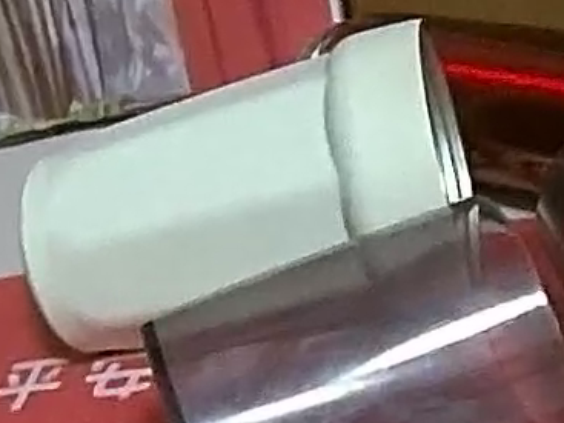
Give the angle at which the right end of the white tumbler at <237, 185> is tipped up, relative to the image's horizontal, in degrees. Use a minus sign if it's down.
24
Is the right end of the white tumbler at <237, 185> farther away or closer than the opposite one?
closer
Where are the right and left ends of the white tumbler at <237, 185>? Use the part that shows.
<453, 96> and <27, 284>
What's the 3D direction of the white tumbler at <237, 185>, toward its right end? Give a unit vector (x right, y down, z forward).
x=0.88, y=-0.36, z=-0.30
